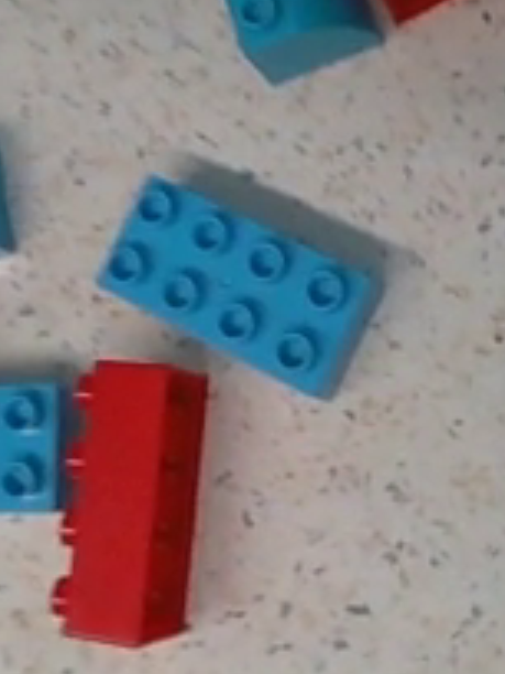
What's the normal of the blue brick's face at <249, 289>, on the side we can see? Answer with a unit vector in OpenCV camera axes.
(-0.28, -0.11, -0.95)
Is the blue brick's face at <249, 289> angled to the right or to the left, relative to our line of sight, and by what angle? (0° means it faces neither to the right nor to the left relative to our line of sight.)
left by 17°
